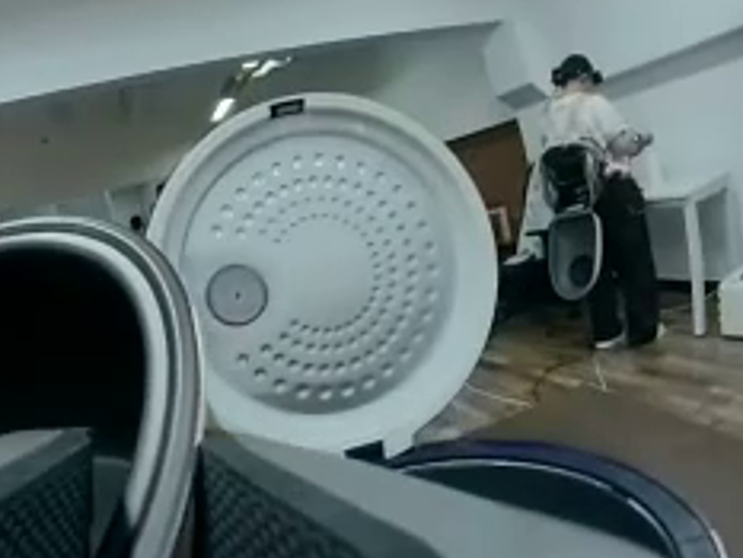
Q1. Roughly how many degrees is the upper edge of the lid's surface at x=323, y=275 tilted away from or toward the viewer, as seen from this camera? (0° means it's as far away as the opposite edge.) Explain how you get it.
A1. Normal (right, down, forward): x=0.37, y=0.03, z=-0.93
Result: Toward the viewer by 2 degrees

